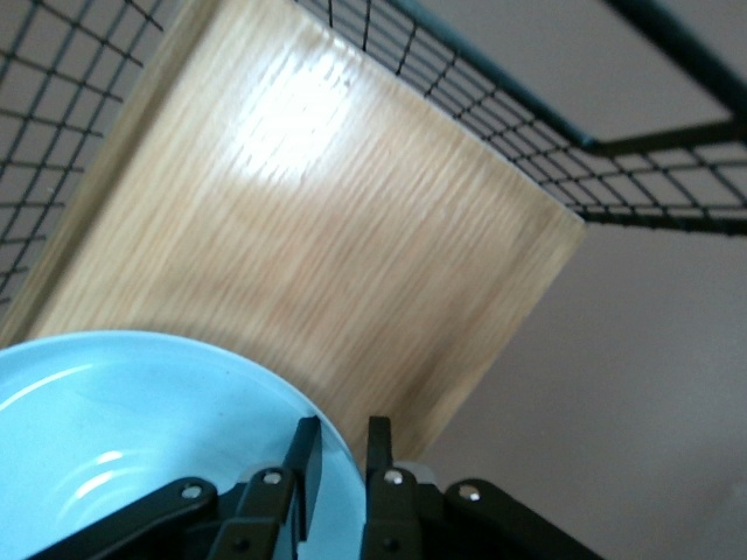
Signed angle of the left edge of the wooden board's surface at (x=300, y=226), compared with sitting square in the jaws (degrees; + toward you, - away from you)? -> 3
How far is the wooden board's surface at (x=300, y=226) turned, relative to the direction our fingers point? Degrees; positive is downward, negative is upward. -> 5
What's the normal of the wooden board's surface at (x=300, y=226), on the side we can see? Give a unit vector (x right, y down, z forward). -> [0.06, 0.19, -0.98]
